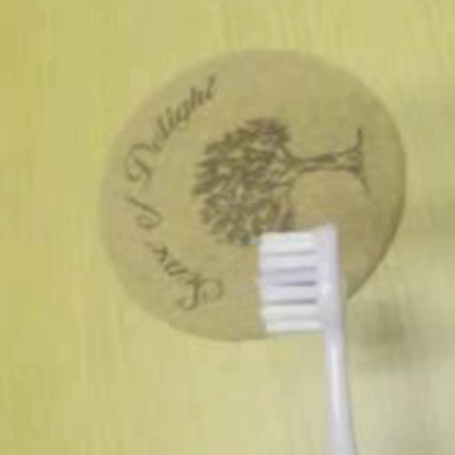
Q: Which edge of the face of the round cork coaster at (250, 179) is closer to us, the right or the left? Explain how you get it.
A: Normal (right, down, forward): [-0.30, -0.33, -0.89]
Result: Right.
